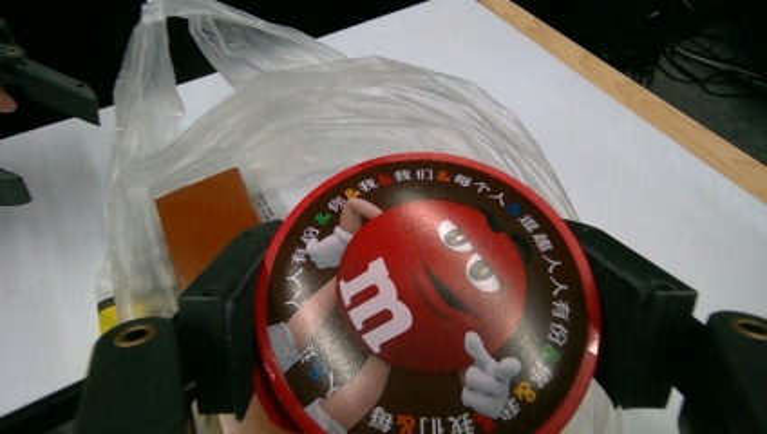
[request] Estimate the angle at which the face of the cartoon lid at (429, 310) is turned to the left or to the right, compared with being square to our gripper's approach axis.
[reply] 3 degrees left.
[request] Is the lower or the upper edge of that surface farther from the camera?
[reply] Upper.
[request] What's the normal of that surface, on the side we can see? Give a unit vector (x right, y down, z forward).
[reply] x=-0.03, y=-0.40, z=-0.92
